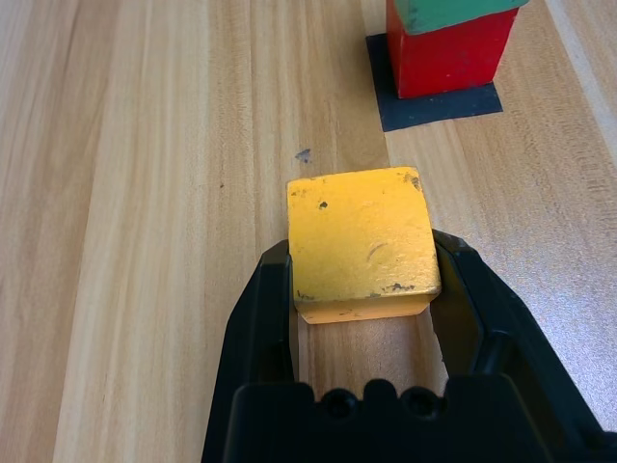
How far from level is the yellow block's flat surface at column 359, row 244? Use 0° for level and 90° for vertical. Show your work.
Normal (right, down, forward): (-0.14, -0.40, -0.90)
Up: (-0.17, -0.36, -0.92)
Result: 3°

